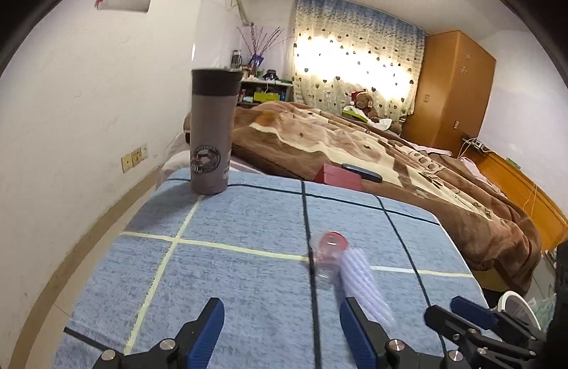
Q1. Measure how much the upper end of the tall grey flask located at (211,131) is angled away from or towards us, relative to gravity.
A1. 1 degree towards.

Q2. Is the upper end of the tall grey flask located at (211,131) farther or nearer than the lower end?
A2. Nearer.

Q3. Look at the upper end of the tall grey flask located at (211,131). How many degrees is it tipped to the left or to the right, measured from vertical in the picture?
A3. 6 degrees right.

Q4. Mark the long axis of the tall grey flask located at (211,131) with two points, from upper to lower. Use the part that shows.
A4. (220,68) and (208,194)

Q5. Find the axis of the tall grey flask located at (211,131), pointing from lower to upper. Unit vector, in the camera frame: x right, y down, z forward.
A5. (0.21, -0.87, -0.44)

